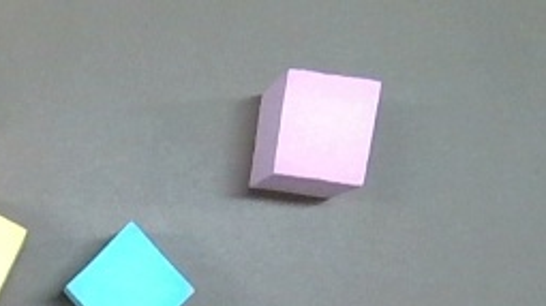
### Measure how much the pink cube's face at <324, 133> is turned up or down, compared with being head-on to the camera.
10 deg up

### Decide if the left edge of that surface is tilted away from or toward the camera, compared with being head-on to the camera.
Toward the camera

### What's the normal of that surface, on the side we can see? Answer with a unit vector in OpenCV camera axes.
x=0.26, y=-0.15, z=-0.95

